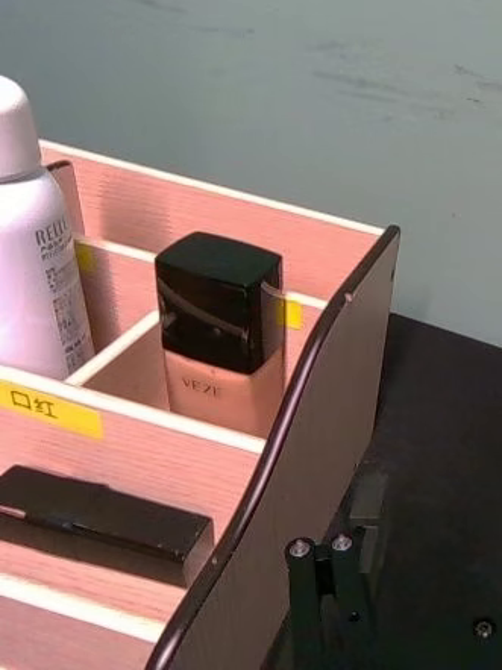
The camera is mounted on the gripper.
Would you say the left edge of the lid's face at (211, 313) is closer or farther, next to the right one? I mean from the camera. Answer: farther
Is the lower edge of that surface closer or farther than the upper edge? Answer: farther
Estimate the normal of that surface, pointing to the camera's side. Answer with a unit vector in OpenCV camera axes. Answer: x=-0.46, y=0.53, z=-0.72
